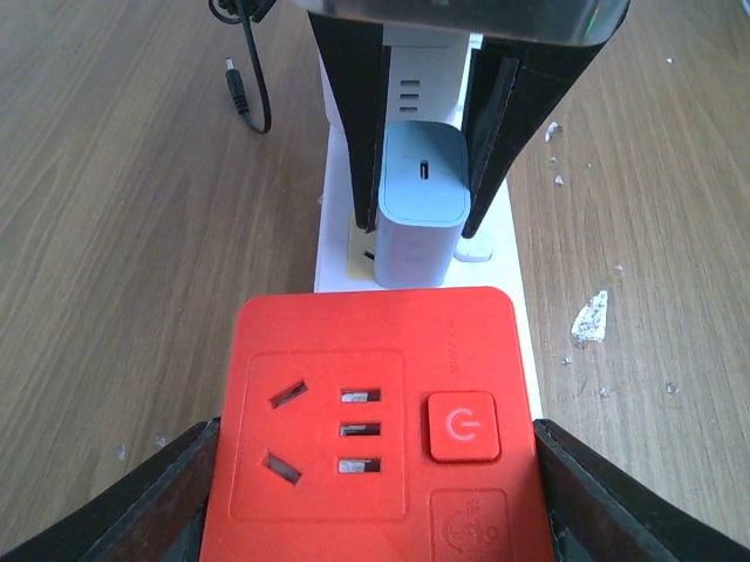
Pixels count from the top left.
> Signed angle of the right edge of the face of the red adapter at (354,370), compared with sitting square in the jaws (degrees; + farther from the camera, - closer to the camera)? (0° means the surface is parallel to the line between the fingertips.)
-3
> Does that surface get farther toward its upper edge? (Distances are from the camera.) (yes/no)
yes
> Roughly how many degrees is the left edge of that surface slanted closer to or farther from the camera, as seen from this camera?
farther from the camera by 6°
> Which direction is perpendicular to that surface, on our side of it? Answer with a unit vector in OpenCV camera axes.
x=-0.06, y=-0.47, z=-0.88
